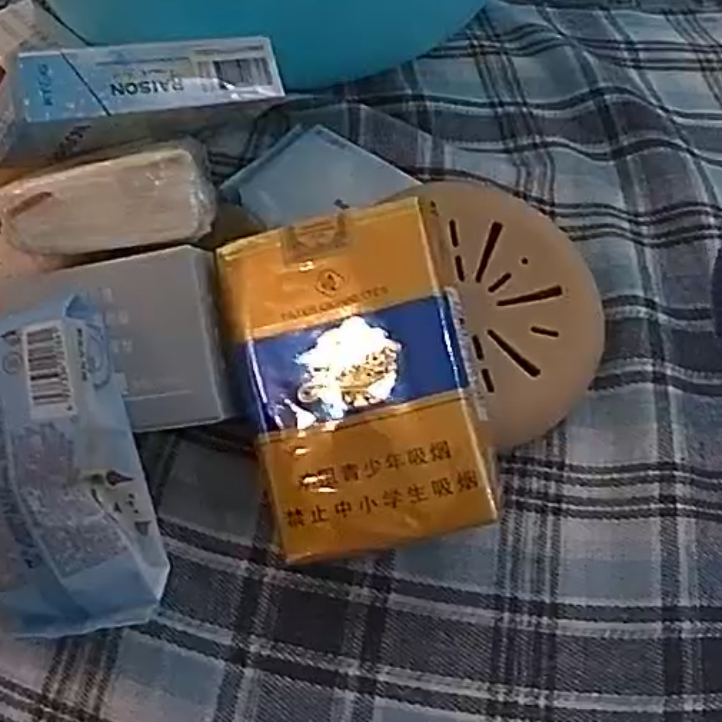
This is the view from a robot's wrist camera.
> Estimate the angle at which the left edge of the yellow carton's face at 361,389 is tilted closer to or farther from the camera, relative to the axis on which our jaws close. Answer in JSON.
{"direction": "farther", "degrees": 15}
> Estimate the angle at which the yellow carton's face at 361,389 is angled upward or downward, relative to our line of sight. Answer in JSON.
{"direction": "up", "degrees": 7}
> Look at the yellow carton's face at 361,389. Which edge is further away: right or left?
Left.
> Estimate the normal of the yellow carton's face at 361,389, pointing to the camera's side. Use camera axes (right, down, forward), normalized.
[-0.24, -0.14, -0.96]
